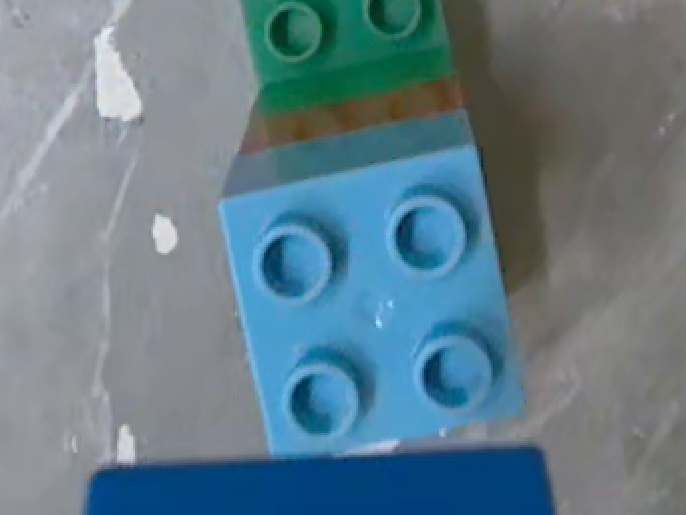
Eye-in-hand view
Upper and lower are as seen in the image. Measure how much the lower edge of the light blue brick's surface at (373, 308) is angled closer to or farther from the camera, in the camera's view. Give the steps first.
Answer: Normal (right, down, forward): (0.00, 0.36, -0.93)
Result: 23 degrees farther
